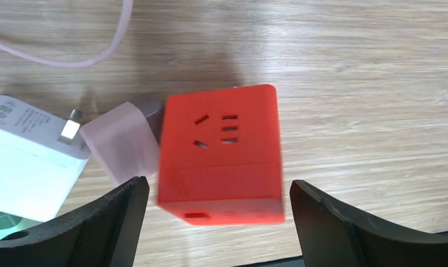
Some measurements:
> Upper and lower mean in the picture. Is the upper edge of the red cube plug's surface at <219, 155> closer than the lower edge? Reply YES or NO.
NO
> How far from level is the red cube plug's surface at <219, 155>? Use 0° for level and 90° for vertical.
63 deg.
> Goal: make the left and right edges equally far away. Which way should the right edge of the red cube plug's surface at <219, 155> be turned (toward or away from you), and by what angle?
Turn it away from me by 14 deg.
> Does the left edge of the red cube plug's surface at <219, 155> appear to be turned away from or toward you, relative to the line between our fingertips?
Away.
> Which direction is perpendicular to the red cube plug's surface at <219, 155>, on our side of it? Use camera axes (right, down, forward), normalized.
x=-0.21, y=-0.45, z=-0.87
